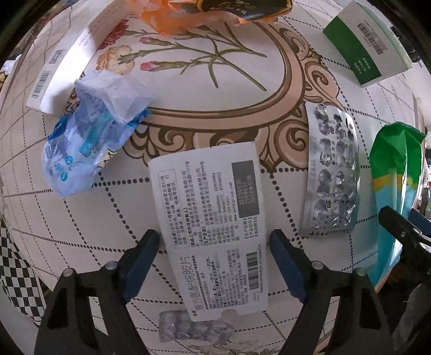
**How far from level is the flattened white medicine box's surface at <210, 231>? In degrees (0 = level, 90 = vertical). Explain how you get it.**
Normal (right, down, forward): (0.06, 0.05, -1.00)
Up: (0.05, 0.04, -1.00)
Result: 1°.

